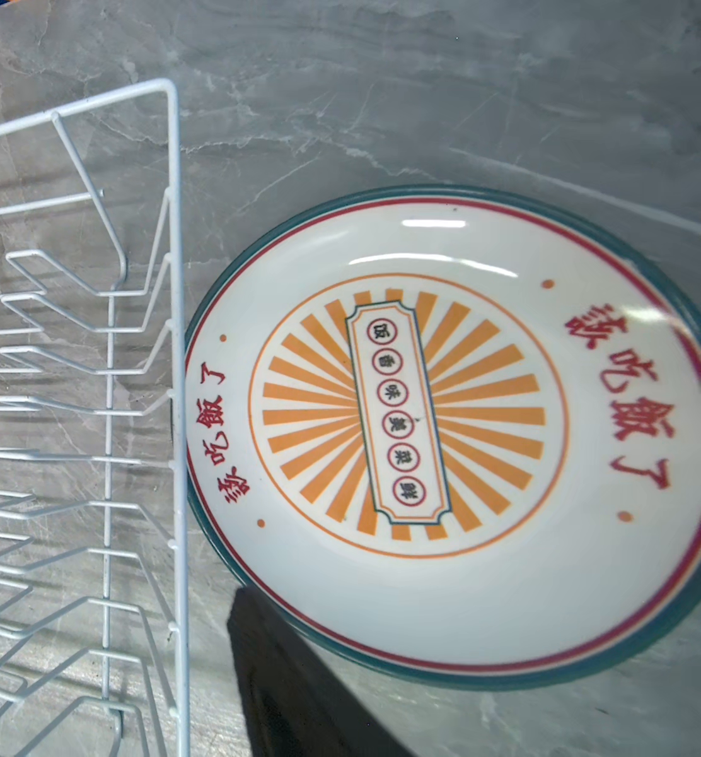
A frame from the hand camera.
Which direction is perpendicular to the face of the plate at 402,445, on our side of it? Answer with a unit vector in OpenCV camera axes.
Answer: (0.20, -0.12, -0.97)
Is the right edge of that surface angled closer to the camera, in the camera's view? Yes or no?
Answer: No.
